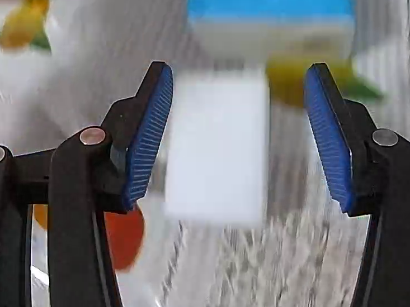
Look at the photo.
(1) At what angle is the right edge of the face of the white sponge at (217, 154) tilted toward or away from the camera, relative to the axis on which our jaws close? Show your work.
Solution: Normal (right, down, forward): x=-0.23, y=-0.10, z=-0.97
Line between the fingertips: x=1.00, y=0.03, z=-0.09
Result: Toward the camera by 8°.
